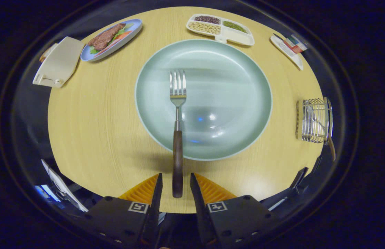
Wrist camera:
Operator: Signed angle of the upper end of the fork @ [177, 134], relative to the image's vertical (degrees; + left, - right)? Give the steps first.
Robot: Ends: upper [178, 70]; lower [177, 197]
Result: 0
